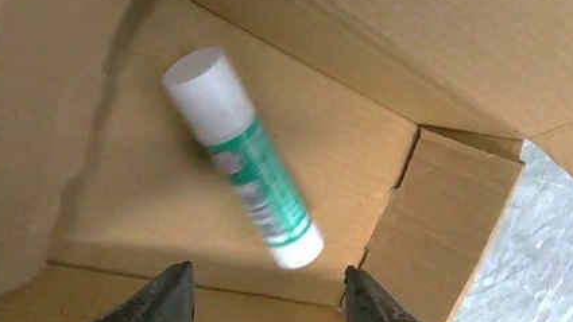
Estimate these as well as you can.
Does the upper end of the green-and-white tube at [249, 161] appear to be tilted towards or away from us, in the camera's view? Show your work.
Ends: upper [189, 52]; lower [306, 265]
Axis, lower to upper (right, down, forward): (-0.38, -0.76, -0.54)
Result: Towards us.
